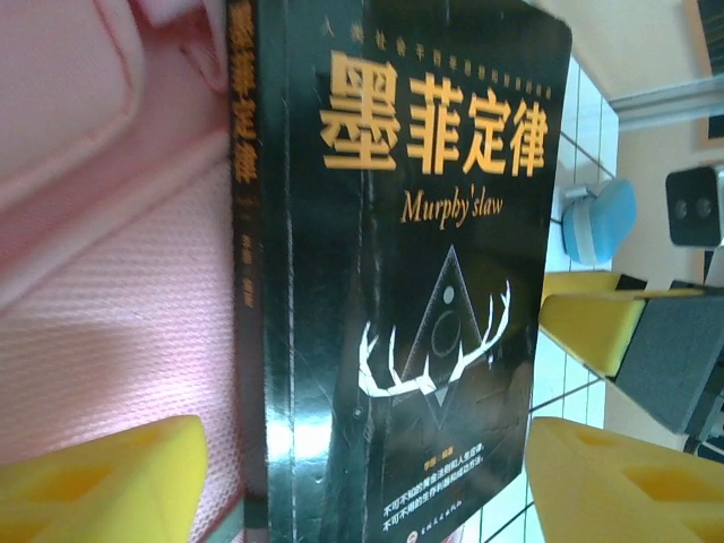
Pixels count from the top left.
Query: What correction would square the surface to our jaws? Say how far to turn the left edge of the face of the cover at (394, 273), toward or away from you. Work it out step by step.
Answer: Normal (right, down, forward): (0.67, 0.17, -0.73)
Line between the fingertips: (1.00, 0.00, 0.00)
Result: Turn it 42° away from me
